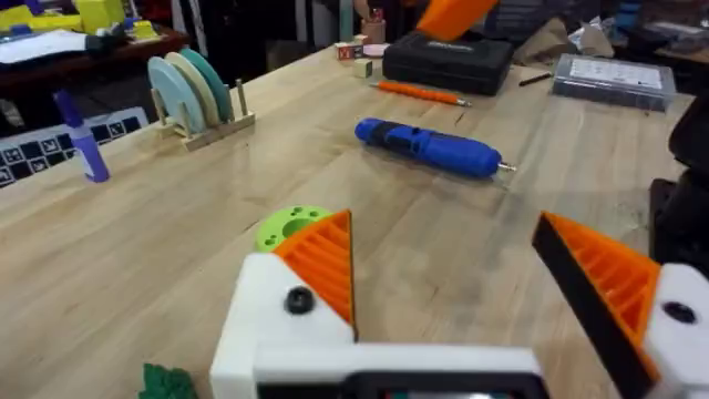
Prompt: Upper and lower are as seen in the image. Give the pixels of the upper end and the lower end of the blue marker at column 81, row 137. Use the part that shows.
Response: column 59, row 90 and column 102, row 181

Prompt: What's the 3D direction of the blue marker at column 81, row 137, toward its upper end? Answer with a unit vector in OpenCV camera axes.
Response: x=-0.09, y=-0.85, z=-0.51

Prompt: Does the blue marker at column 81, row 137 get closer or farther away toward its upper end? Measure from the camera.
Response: closer

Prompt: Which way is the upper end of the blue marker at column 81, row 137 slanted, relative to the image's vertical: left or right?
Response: left

